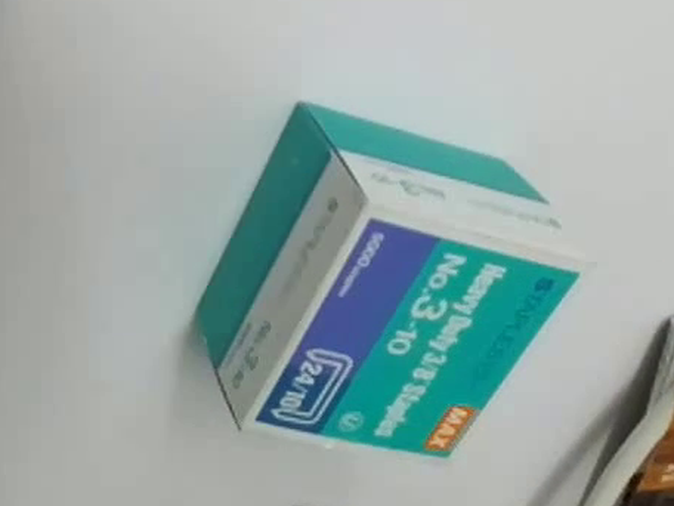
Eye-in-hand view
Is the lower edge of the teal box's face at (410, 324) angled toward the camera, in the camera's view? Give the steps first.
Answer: Normal (right, down, forward): [0.36, 0.51, -0.78]
Result: no
